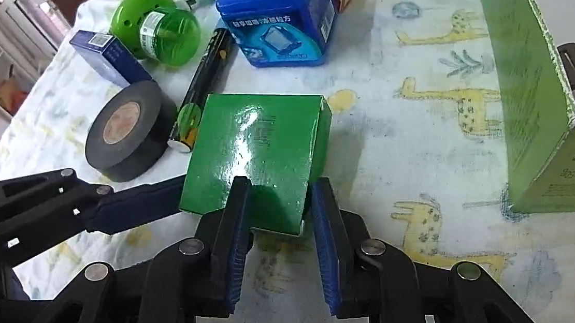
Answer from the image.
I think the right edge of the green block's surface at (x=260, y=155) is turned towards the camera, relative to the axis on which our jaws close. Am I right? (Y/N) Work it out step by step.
Normal (right, down, forward): (-0.34, -0.21, -0.92)
Line between the fingertips: (1.00, 0.00, 0.02)
Result: Y
